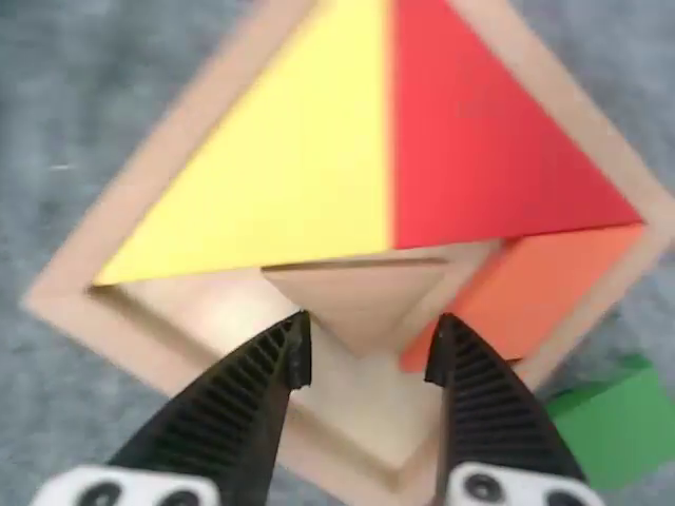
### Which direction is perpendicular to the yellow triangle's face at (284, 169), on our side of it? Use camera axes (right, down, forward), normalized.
x=0.11, y=0.21, z=-0.97

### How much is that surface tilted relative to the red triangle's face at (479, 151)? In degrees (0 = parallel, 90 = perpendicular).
2 degrees

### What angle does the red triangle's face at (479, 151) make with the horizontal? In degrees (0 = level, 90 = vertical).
1 degree

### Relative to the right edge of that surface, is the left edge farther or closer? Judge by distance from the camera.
closer

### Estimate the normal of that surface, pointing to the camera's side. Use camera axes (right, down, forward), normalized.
x=0.14, y=0.21, z=-0.97

